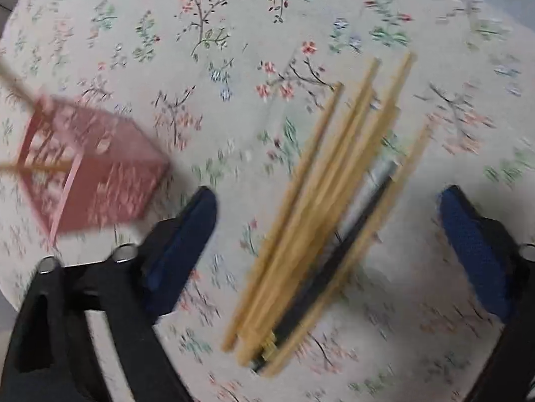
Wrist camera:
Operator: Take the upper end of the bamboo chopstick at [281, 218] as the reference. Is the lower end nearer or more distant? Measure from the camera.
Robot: more distant
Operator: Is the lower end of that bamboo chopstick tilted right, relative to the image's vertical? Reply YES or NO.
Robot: NO
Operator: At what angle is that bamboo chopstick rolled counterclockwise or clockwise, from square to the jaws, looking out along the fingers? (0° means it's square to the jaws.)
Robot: 25° clockwise
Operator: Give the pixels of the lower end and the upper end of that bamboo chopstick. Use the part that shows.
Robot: [223, 350] and [341, 83]
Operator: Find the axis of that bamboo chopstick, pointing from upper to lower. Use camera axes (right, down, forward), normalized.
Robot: x=-0.39, y=0.89, z=0.23
